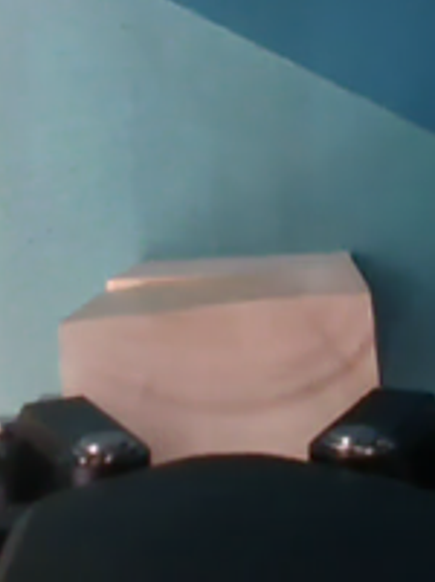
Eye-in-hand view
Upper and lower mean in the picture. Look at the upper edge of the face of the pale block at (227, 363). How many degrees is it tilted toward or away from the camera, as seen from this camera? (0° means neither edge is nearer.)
3 deg toward the camera

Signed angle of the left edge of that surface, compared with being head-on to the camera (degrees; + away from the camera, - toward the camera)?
1

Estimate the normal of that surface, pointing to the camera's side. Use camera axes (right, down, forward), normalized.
[-0.03, 0.01, -1.00]

